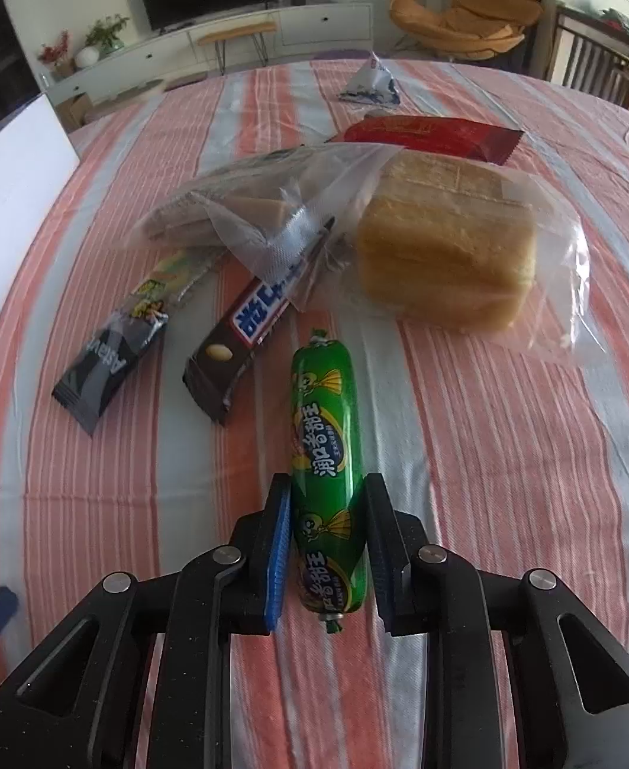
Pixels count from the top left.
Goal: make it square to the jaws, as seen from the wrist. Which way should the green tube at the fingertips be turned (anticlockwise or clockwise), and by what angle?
turn it clockwise by 3 deg

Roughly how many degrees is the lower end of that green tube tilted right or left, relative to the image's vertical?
right by 3 deg

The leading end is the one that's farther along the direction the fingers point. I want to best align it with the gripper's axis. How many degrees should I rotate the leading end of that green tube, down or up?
turn it down by 57 deg

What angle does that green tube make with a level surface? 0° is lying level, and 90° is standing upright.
5 deg

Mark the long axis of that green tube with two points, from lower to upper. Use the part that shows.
(335, 632) and (320, 329)

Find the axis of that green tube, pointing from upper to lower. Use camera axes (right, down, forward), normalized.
x=0.04, y=0.94, z=-0.33

